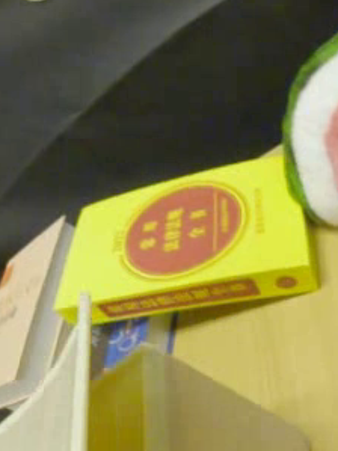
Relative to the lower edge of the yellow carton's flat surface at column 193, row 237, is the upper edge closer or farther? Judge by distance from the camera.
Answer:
farther
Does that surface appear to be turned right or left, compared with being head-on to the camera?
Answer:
left
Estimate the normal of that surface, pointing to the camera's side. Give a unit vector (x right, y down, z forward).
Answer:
x=-0.45, y=-0.64, z=-0.62
